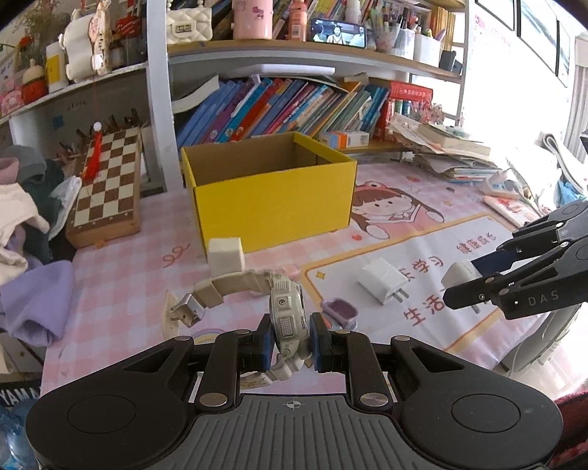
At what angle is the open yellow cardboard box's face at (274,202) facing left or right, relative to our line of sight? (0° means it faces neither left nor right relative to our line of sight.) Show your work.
Normal (right, down, forward): [0.42, 0.52, -0.74]
Result: Right by 24 degrees.
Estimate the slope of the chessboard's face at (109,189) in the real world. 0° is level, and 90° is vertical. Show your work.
Normal (right, down, forward): [0.18, -0.52, -0.83]
Up: [0.02, -0.83, -0.56]
Result: 25 degrees.
